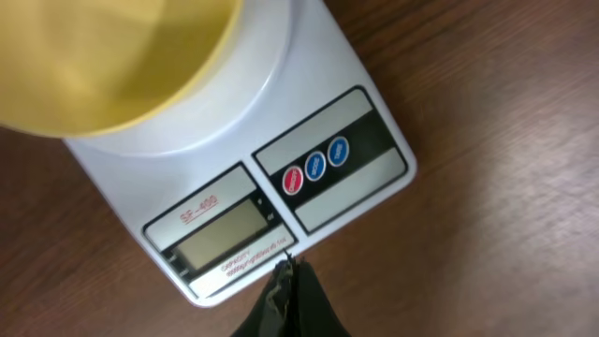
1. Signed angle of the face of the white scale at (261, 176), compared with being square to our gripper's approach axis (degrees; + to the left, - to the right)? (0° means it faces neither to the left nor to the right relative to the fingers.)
-3
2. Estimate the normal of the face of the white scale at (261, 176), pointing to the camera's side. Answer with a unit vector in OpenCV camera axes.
x=0.04, y=0.19, z=-0.98
